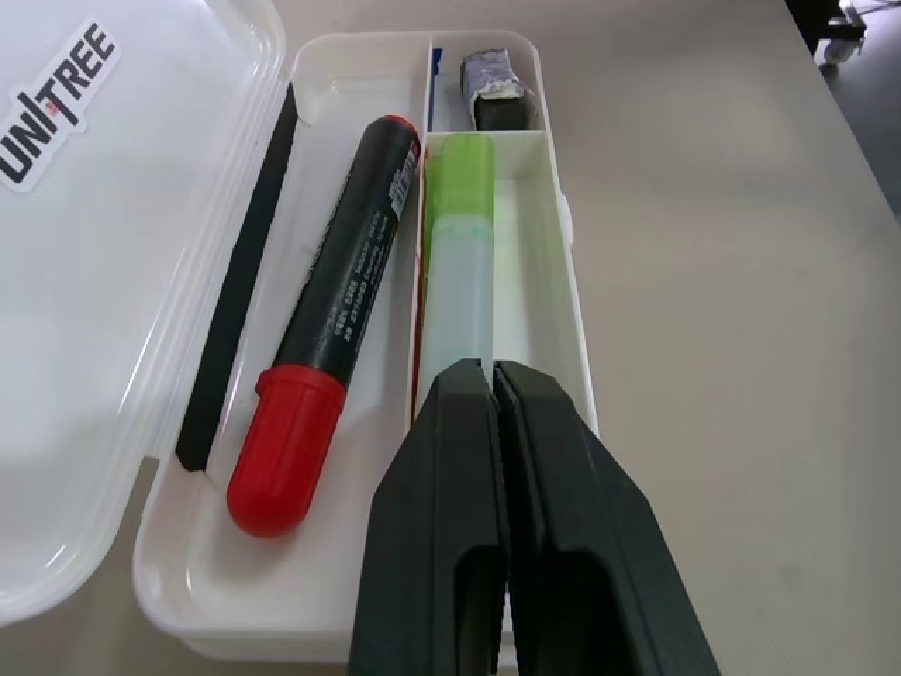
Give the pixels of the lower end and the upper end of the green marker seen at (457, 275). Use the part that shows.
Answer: (447, 409) and (468, 134)
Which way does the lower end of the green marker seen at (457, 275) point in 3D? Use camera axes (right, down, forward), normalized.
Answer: (-0.07, 0.83, -0.56)
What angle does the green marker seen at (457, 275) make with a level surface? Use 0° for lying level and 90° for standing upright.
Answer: 0°
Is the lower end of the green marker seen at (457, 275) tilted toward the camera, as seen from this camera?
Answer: yes
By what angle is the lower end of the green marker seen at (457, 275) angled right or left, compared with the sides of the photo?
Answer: 4° left
